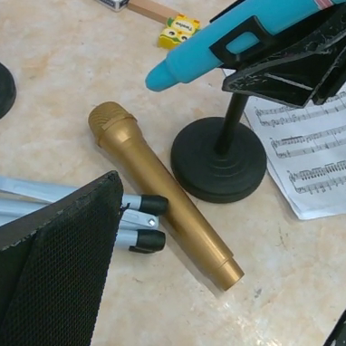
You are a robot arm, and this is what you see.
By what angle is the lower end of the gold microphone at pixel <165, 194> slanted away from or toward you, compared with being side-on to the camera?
13 degrees toward.
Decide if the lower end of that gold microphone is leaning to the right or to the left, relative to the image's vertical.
Right.
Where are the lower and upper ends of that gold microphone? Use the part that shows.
<234, 283> and <98, 105>
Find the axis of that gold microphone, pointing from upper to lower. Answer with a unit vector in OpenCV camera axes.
[0.60, 0.76, -0.25]
